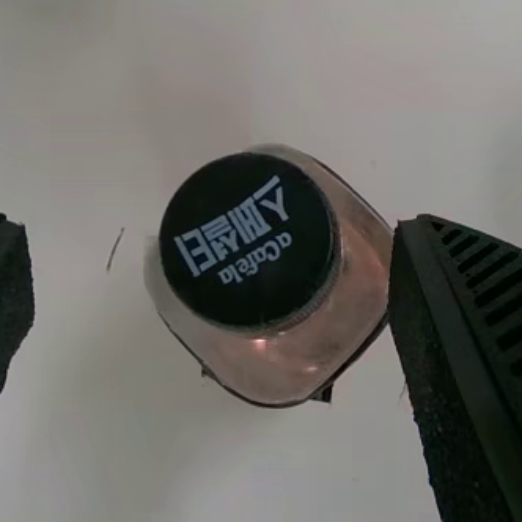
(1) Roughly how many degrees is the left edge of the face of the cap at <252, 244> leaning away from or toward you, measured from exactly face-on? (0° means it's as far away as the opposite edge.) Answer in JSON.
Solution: {"direction": "away", "degrees": 7}
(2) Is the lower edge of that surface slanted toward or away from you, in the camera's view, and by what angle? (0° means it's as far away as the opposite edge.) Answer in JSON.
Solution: {"direction": "toward", "degrees": 11}
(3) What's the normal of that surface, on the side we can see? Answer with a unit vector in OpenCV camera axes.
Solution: x=-0.11, y=-0.16, z=-0.98
